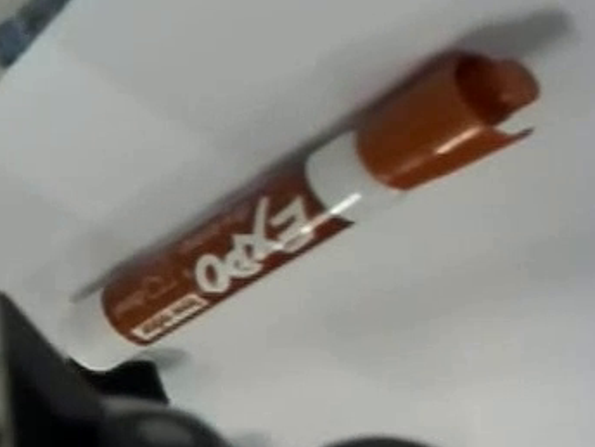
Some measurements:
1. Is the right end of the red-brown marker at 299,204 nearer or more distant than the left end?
nearer
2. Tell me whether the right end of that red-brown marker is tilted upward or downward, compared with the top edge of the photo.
up
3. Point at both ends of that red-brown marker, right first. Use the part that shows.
523,62 and 105,328
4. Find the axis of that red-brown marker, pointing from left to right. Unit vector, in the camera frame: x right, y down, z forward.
(0.67, -0.49, -0.56)
